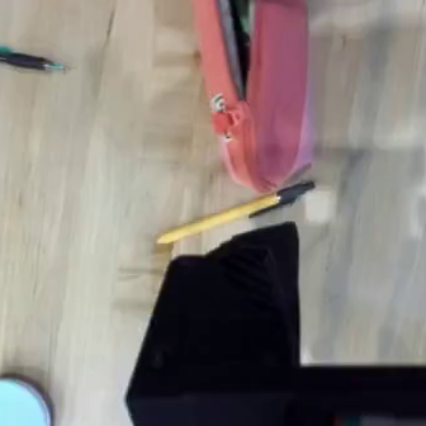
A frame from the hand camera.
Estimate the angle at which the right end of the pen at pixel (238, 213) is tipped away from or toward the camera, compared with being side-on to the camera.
toward by 9 degrees
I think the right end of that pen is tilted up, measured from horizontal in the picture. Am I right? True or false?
true
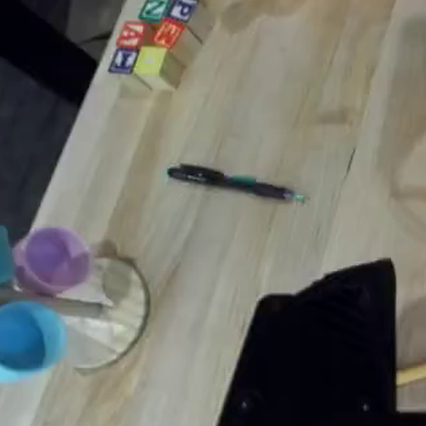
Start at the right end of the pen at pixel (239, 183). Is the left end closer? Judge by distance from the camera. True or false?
false
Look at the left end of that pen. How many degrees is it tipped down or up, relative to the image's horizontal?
up by 13 degrees
